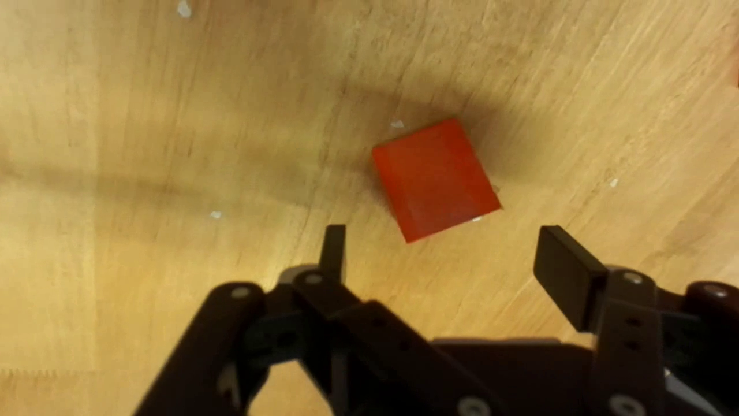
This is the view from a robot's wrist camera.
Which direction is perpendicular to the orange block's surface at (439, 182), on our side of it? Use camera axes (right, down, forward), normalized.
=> x=-0.15, y=-0.30, z=-0.94
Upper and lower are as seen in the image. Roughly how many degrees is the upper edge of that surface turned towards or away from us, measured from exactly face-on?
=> 21 degrees away from us
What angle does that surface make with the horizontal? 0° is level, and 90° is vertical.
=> 58 degrees
